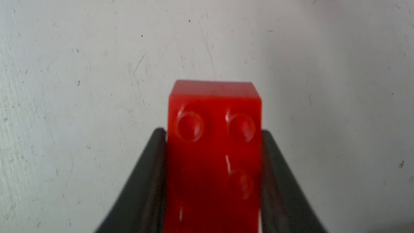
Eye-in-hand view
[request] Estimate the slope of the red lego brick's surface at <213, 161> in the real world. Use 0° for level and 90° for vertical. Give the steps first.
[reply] Normal (right, down, forward): [0.04, 0.23, -0.97]
Up: [0.24, 0.19, -0.95]
Result: 12 deg
